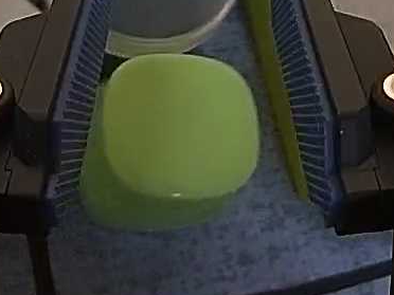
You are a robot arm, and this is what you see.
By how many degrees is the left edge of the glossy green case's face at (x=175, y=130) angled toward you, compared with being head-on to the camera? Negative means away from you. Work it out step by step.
Normal (right, down, forward): (0.28, -0.26, -0.92)
Result: 15
